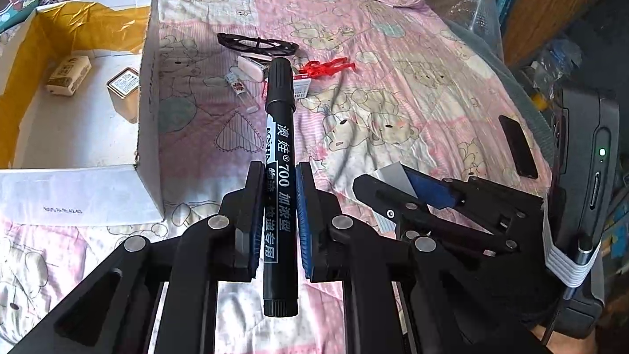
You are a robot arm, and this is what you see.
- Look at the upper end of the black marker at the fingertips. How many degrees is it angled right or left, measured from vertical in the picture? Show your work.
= Ends: upper 279,57; lower 281,316
Result: 0 deg
